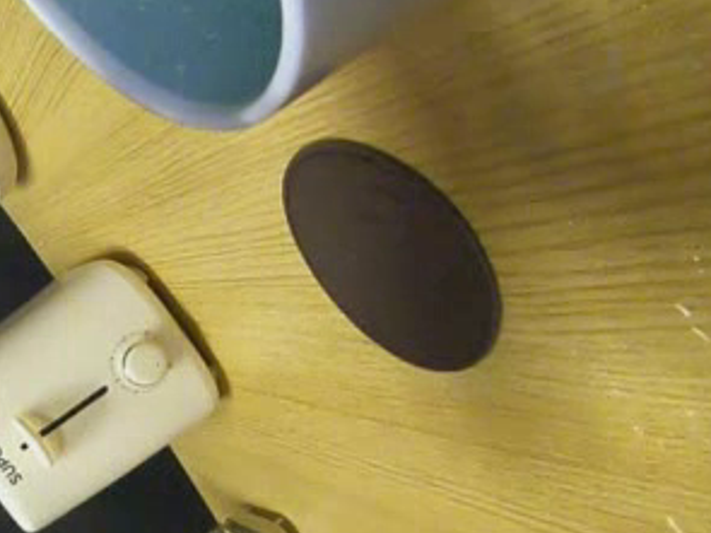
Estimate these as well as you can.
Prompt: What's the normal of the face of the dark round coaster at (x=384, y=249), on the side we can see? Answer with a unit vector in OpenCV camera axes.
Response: (-0.65, 0.55, -0.53)

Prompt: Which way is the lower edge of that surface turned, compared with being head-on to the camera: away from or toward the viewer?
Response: away from the viewer

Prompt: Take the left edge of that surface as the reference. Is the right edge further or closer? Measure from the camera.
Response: closer

